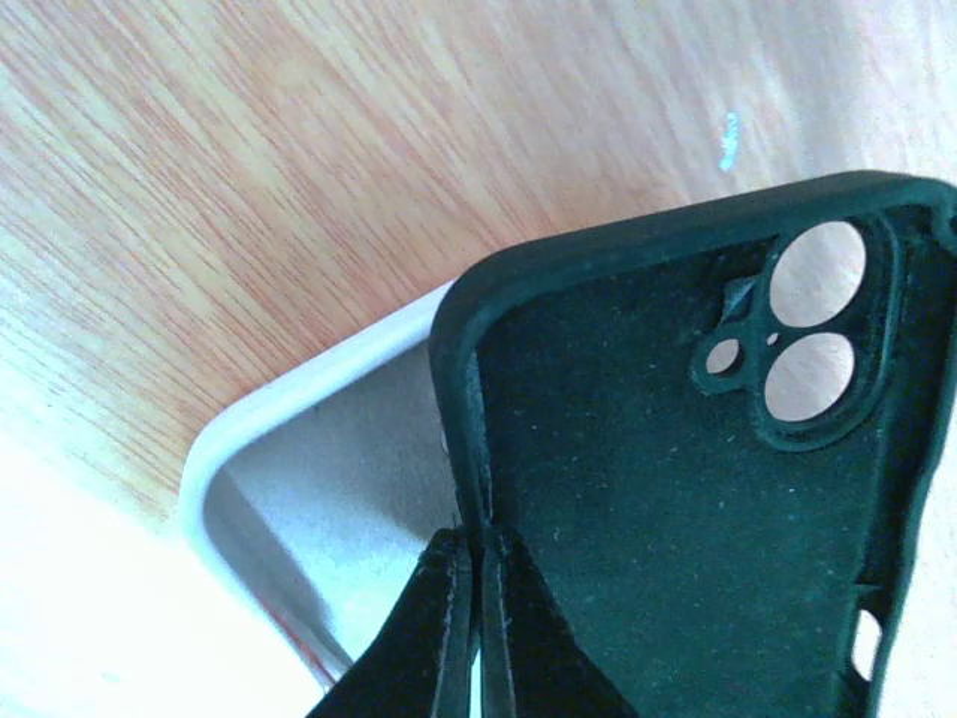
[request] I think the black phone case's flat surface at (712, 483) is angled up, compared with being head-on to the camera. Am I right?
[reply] no
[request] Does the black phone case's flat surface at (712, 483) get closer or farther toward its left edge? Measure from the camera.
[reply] closer
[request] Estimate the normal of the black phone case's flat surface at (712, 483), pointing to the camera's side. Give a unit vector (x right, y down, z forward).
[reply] [0.30, 0.33, -0.89]
